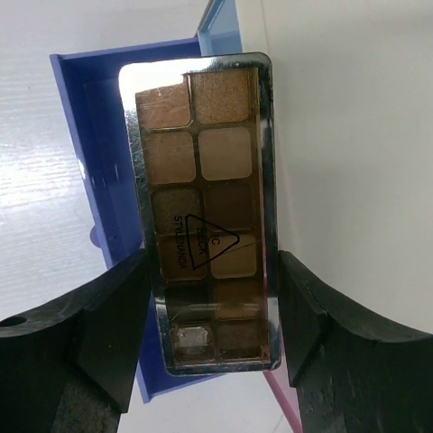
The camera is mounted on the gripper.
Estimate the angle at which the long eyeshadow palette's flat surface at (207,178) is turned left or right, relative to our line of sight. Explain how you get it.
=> Normal (right, down, forward): [-0.05, 0.30, -0.95]
Result: 4 degrees left.
